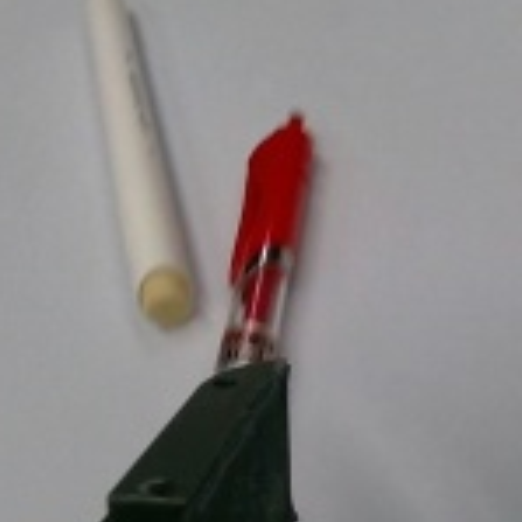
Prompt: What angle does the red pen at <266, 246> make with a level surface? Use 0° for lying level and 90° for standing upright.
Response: 4 deg

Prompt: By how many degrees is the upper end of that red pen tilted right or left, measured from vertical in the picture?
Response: right by 10 deg

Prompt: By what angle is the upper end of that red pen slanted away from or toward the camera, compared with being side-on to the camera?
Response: away by 41 deg

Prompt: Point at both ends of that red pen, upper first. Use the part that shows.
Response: <290, 115> and <243, 374>

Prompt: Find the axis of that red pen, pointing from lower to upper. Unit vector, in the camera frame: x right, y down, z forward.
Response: x=0.15, y=-0.77, z=0.62

